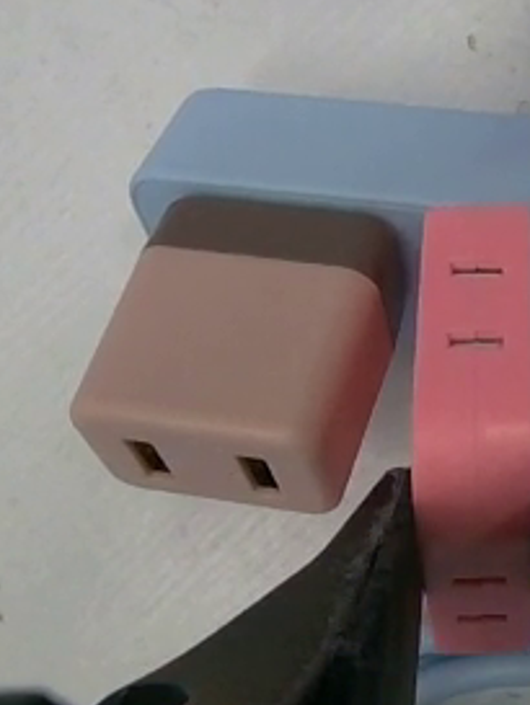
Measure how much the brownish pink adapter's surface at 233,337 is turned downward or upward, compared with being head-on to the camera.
up by 33°
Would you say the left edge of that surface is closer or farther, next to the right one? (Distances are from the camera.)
farther
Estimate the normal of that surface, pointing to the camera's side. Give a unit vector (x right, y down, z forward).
(-0.20, -0.51, -0.84)
